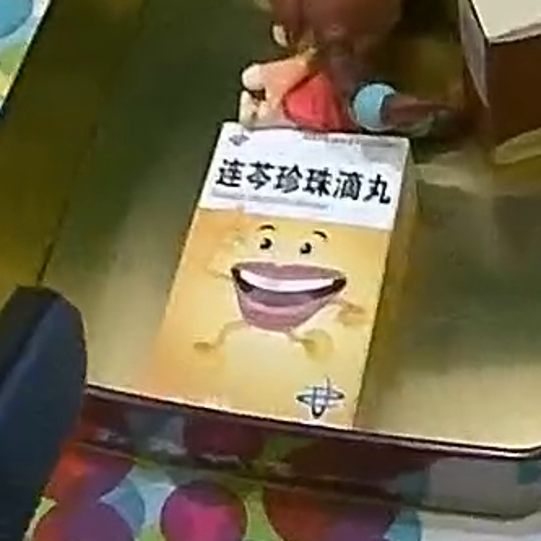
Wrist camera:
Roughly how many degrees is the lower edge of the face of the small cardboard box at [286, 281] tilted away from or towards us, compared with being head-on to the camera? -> Towards by 27 degrees.
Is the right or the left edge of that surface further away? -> Left.
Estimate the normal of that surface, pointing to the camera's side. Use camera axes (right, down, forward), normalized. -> [-0.19, -0.45, -0.87]
